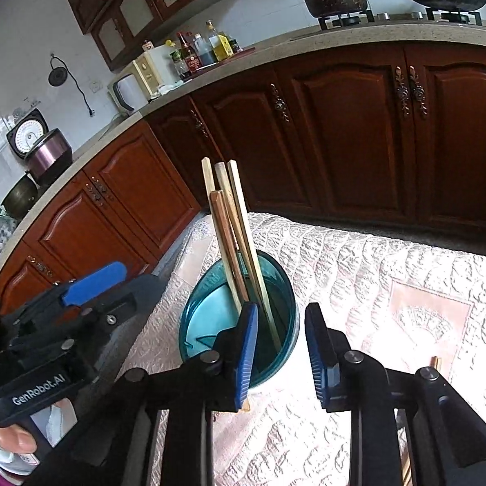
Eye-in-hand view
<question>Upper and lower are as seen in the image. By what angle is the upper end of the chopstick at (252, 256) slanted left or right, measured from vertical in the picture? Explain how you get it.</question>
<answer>Ends: upper (228, 160); lower (279, 350)
Result: Left by 15 degrees.</answer>
